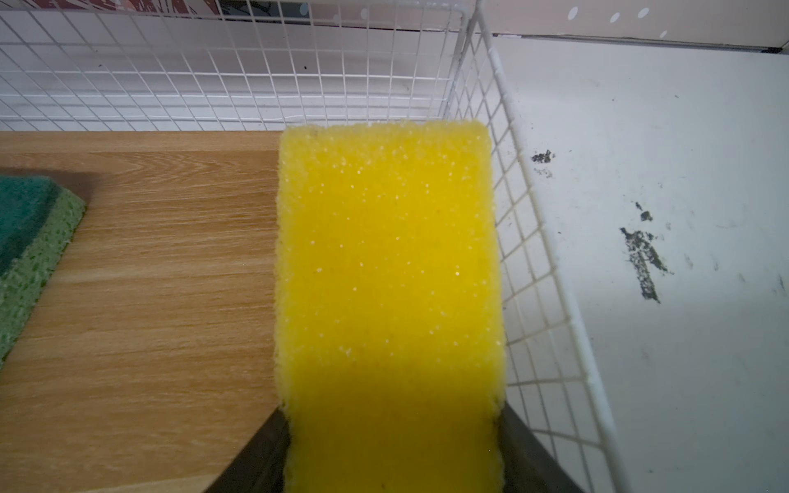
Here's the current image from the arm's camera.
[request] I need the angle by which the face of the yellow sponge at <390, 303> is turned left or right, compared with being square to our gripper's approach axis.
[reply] 0°.
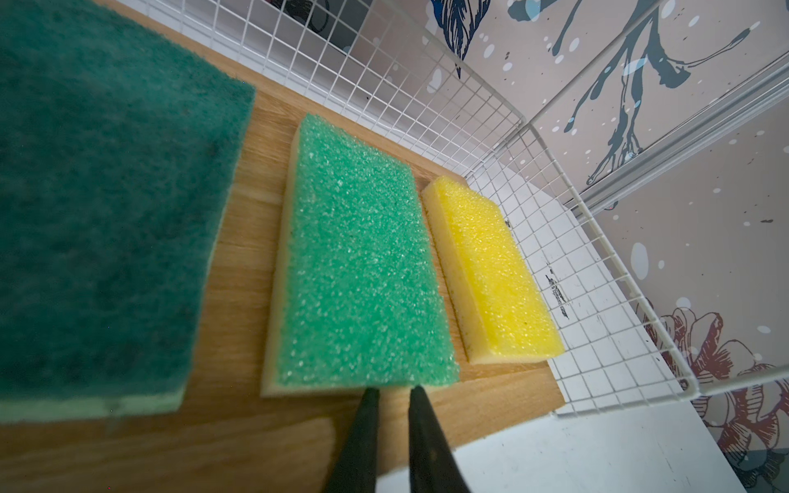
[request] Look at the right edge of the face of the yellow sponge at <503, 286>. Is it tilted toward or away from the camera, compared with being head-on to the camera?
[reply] Away from the camera.
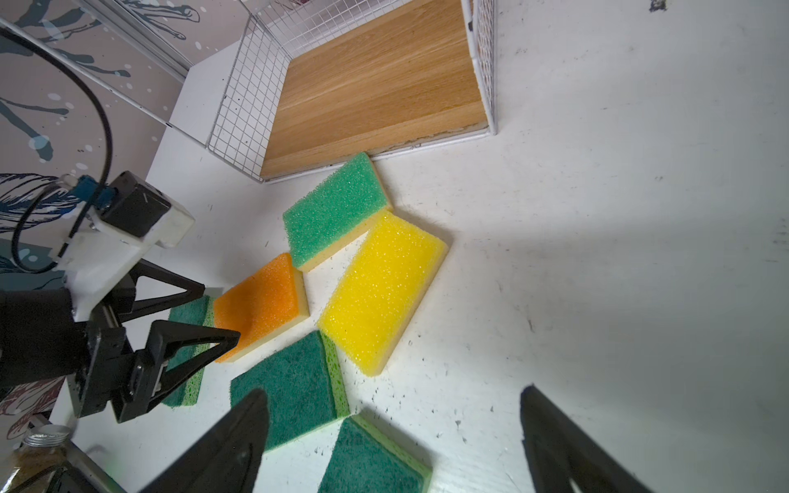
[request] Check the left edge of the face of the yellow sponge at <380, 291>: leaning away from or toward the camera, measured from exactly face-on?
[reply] Away from the camera.
